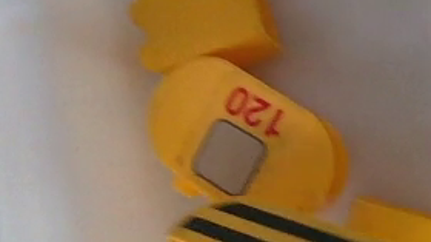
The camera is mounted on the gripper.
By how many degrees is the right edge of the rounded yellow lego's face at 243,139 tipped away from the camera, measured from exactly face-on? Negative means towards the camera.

-16

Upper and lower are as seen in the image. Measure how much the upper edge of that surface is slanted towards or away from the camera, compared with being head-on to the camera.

Away by 4°.

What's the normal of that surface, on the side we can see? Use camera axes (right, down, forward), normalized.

(-0.31, -0.09, -0.95)

